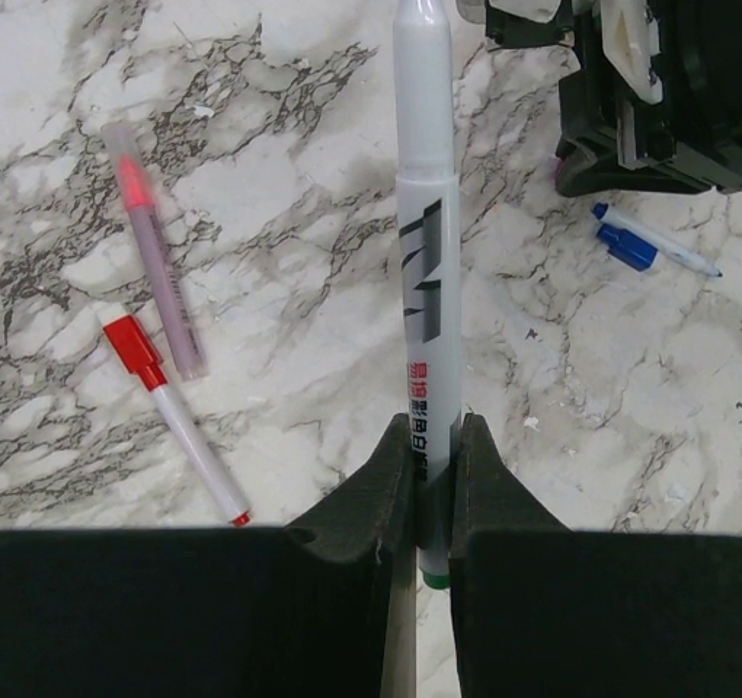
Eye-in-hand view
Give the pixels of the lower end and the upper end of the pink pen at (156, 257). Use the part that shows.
(193, 378) and (115, 122)
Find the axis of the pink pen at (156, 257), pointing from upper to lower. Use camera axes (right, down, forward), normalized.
(0.30, 0.95, -0.08)
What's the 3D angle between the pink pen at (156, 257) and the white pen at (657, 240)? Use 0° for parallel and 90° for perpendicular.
51 deg
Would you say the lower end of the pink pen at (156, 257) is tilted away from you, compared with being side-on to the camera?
No
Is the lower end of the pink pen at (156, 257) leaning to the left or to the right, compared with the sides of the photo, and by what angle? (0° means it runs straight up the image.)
To the right by 17 deg
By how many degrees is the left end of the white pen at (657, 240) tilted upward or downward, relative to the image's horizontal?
Upward by 30 deg
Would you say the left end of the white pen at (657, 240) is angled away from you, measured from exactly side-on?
No
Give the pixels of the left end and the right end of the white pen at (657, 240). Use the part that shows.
(595, 205) and (721, 277)
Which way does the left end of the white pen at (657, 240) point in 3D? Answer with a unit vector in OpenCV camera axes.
(-0.91, -0.39, -0.13)
